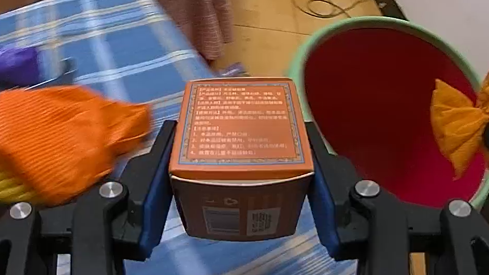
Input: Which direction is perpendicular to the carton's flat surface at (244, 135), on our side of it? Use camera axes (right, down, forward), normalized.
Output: [0.01, -0.68, -0.74]
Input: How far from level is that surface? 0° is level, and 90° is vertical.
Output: 10 deg
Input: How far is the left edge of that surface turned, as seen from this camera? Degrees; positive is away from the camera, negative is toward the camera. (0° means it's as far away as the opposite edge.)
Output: -1
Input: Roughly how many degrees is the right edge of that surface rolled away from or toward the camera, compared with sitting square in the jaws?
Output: 0 deg
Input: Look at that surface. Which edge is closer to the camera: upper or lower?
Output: the lower edge
